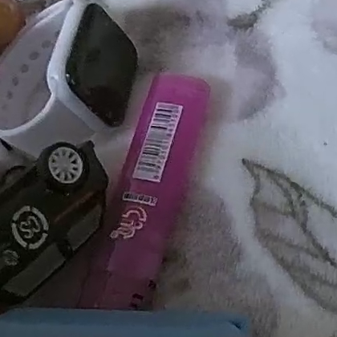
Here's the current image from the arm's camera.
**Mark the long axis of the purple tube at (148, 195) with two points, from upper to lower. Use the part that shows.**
(187, 75) and (107, 316)

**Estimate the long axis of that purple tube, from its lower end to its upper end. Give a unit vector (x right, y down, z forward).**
(0.28, -0.87, 0.40)

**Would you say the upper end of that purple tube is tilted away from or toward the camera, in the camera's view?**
away from the camera

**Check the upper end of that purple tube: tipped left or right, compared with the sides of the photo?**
right

